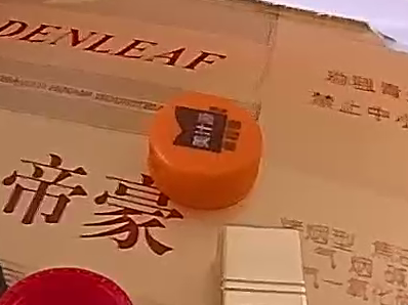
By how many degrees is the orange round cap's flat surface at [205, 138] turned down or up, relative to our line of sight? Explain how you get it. Normal (right, down, forward): (0.08, -0.62, -0.78)
Result: 40° up
